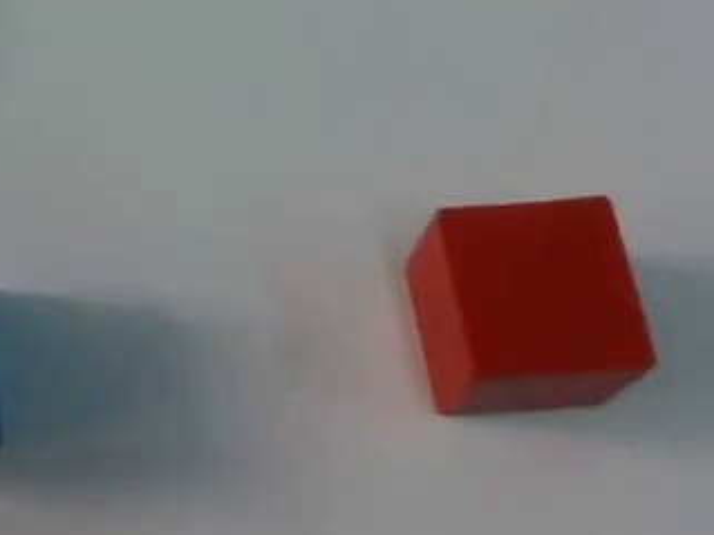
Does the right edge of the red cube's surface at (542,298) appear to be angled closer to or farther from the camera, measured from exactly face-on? farther
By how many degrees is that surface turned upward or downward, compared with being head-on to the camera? up by 19°
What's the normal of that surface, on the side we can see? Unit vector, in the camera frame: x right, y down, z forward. [0.17, -0.33, -0.93]
